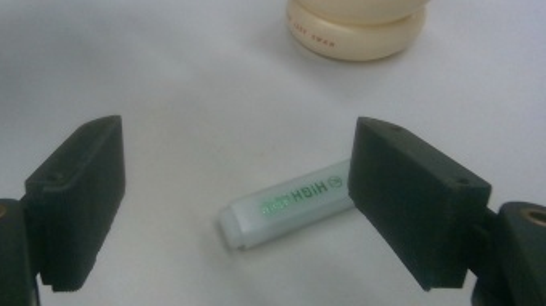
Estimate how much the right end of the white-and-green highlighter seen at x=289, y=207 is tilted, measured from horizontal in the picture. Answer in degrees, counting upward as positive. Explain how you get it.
Ends: right x=359, y=178; left x=221, y=234
Result: 22
